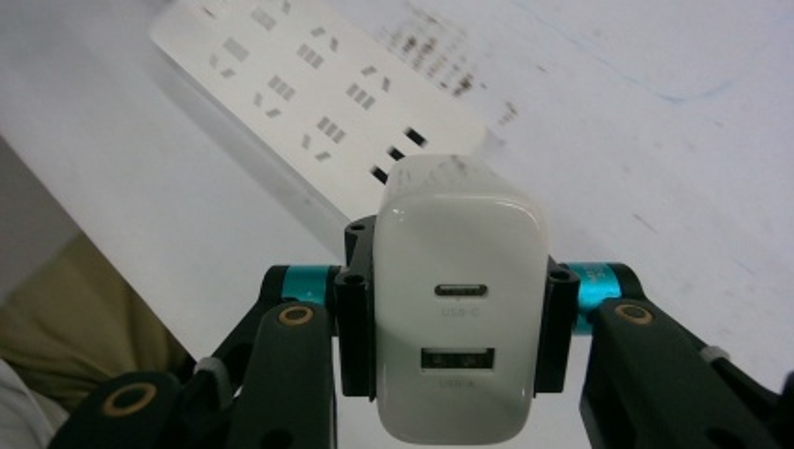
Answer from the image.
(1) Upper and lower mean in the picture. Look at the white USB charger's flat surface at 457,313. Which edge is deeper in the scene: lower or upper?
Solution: lower
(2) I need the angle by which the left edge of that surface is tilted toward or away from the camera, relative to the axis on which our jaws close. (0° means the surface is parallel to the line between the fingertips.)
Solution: 2 deg away
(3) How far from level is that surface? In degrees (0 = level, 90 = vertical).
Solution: 25 deg
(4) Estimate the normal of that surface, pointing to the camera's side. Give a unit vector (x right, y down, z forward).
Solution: (-0.03, 0.27, -0.96)
